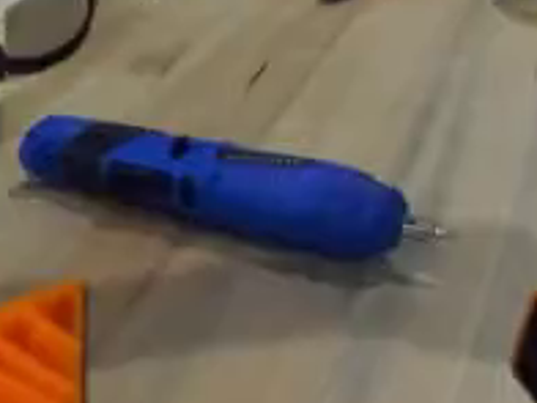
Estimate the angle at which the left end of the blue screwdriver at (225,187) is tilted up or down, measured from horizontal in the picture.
12° up
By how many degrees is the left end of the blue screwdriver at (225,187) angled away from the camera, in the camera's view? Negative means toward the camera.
17
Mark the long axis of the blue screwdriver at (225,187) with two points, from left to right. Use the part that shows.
(20,143) and (442,235)
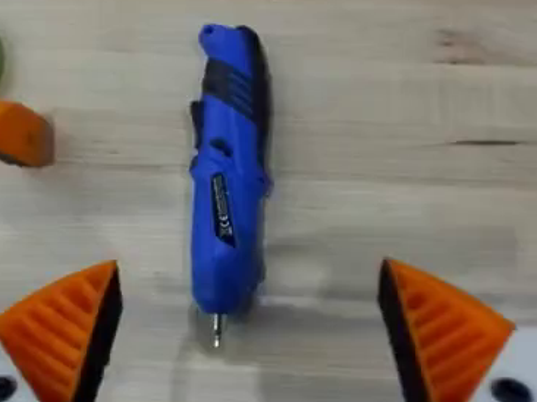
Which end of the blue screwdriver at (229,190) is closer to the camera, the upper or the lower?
the lower end
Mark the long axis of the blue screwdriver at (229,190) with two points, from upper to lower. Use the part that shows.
(238,26) and (220,345)
